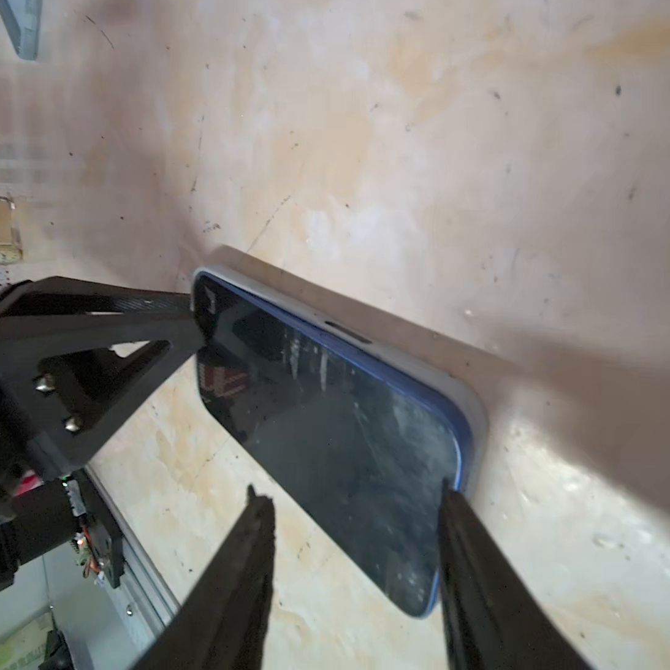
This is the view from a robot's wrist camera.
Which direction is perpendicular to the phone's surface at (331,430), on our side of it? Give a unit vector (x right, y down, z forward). [-0.70, 0.26, -0.66]
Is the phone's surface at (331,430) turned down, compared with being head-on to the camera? yes
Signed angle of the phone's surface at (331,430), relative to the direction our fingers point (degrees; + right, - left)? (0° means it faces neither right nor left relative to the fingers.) -43
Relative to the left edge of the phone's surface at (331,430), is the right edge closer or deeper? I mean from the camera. closer
